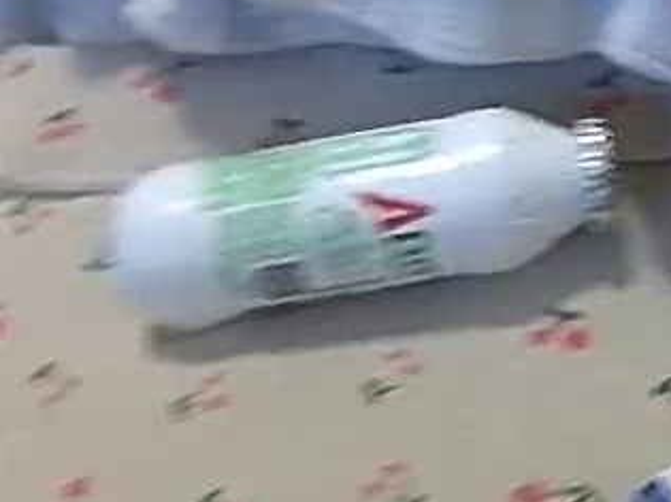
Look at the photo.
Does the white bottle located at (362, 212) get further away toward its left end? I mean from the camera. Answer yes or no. yes
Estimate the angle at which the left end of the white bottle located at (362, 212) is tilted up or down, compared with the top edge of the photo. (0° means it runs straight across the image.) down by 11°
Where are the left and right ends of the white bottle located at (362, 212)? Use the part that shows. (114, 265) and (615, 169)
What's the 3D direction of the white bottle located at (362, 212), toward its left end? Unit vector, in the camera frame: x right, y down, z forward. [-0.97, 0.17, 0.16]
